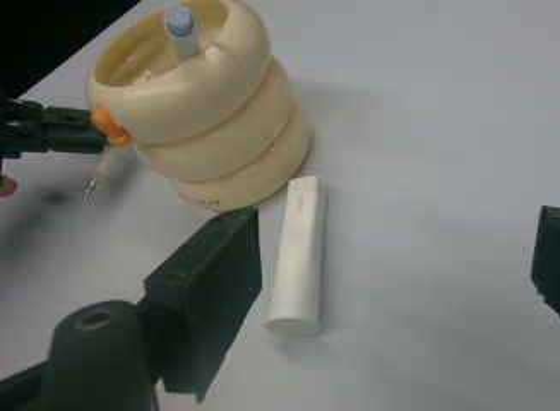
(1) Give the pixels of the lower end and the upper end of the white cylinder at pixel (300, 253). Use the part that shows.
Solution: (290, 335) and (309, 176)
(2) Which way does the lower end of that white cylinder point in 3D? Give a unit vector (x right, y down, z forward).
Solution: [-0.13, 0.79, -0.60]
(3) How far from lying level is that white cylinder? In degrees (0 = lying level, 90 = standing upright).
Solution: 3 degrees.
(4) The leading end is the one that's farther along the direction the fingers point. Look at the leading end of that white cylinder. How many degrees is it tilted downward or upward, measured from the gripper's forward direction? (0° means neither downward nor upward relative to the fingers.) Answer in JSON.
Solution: {"direction": "up", "degrees": 35}
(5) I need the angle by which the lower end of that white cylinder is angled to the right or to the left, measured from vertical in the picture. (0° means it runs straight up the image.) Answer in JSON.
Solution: {"direction": "left", "degrees": 7}
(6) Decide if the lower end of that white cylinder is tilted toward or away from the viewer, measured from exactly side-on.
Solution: Toward.
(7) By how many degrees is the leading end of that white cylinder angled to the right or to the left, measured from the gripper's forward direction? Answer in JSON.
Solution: {"direction": "none", "degrees": 0}
